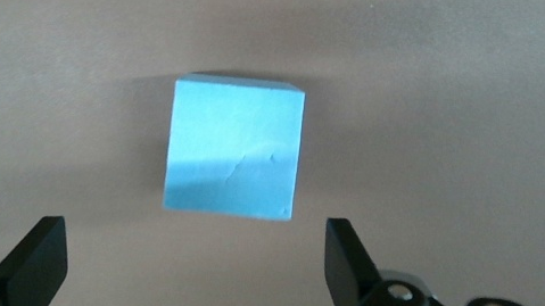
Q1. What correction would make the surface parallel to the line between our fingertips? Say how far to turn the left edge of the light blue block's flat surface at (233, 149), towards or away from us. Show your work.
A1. Normal (right, down, forward): x=0.12, y=0.24, z=-0.96
Line between the fingertips: x=0.99, y=-0.03, z=0.10
Result: turn it 1° away from us

